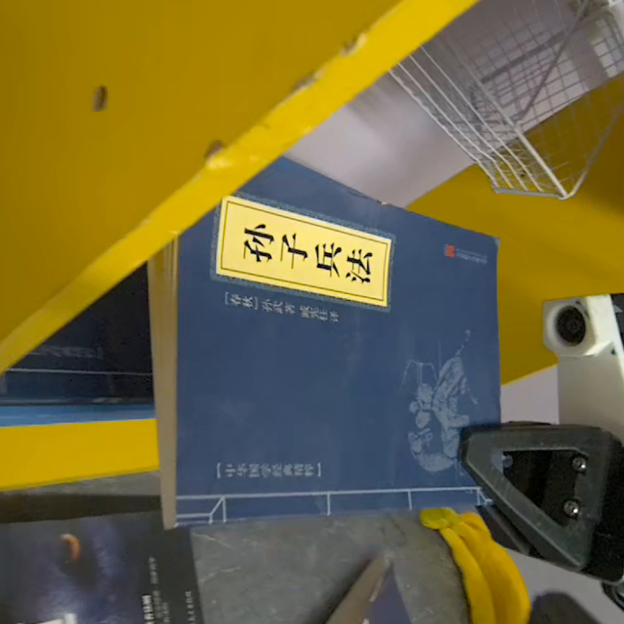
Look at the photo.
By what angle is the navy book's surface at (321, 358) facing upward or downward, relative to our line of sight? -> 6° up
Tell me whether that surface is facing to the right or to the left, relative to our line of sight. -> right
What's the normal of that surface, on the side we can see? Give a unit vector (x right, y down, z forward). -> (0.63, -0.14, -0.76)
